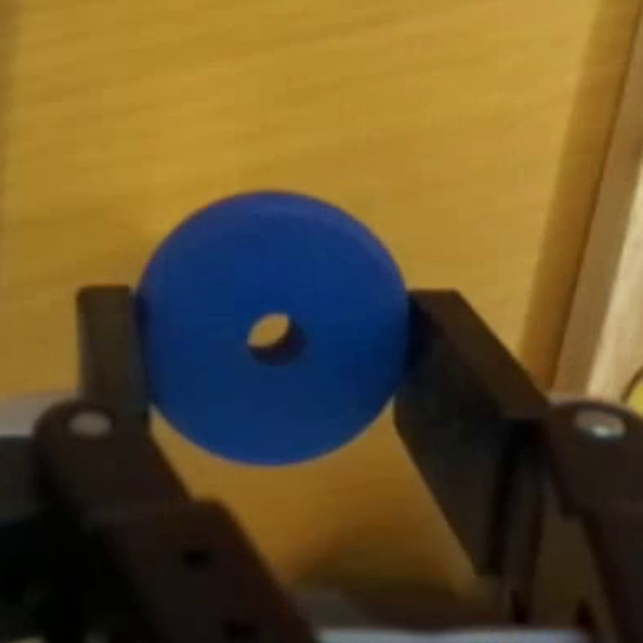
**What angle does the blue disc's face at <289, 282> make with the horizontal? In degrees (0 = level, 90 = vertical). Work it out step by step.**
Normal (right, down, forward): x=0.18, y=0.33, z=-0.93
Up: x=0.25, y=0.47, z=-0.85
Result: 10°

